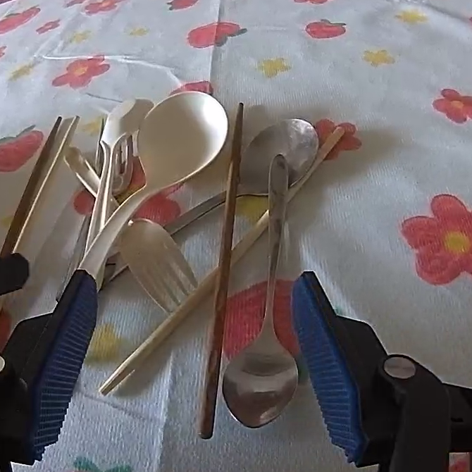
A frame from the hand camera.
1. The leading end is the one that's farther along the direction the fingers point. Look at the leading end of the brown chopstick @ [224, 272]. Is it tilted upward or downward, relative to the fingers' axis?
Up.
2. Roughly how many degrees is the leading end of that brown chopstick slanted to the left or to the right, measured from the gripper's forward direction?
Right by 9 deg.
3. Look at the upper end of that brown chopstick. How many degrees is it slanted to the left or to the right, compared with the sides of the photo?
Right by 6 deg.
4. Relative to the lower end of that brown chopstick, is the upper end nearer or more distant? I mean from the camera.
More distant.
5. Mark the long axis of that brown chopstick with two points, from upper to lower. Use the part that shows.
[239, 103] and [203, 439]
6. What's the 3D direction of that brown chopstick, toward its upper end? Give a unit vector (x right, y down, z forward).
[0.07, -0.79, 0.61]
